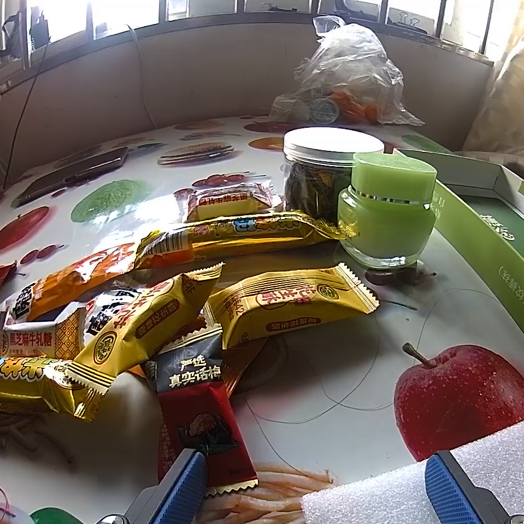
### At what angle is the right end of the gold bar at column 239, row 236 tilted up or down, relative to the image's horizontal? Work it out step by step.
Ends: right column 350, row 228; left column 129, row 254
Result: 7 degrees up

